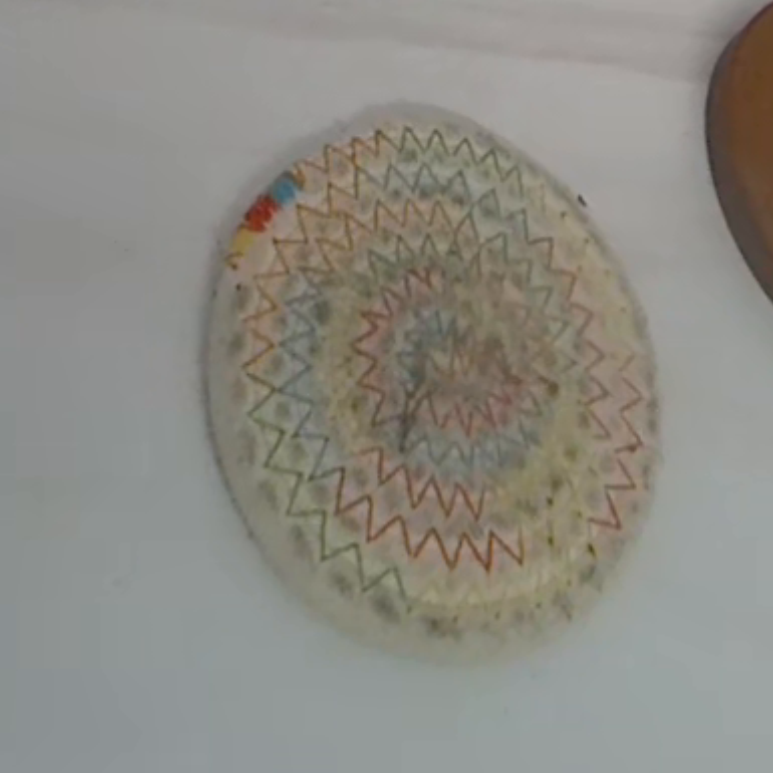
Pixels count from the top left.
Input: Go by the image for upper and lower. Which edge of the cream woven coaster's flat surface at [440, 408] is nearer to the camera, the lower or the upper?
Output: lower
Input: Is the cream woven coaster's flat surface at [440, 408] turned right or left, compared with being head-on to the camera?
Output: right
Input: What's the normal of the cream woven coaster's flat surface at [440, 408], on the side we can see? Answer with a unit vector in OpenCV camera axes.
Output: x=0.36, y=-0.29, z=-0.89
